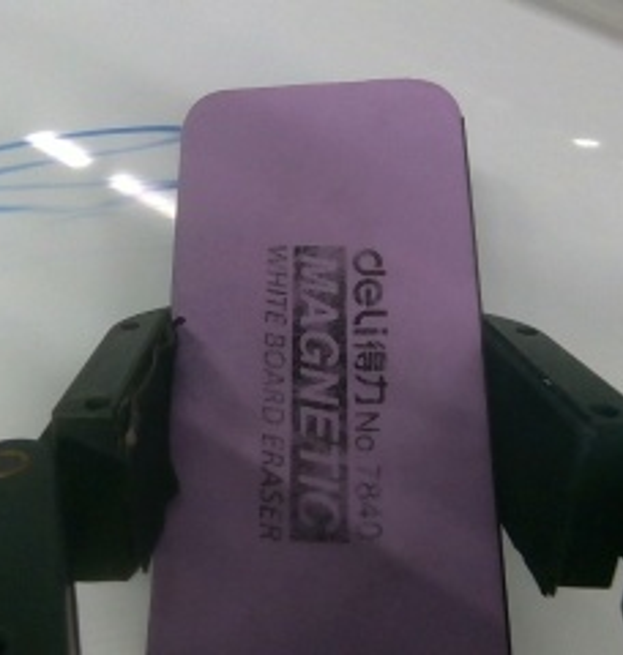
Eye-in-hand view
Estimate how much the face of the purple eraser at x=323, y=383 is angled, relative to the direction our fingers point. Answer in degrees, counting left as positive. 8
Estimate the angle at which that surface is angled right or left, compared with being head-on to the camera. 0°.
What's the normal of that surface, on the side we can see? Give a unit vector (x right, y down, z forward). x=-0.02, y=-0.23, z=-0.97
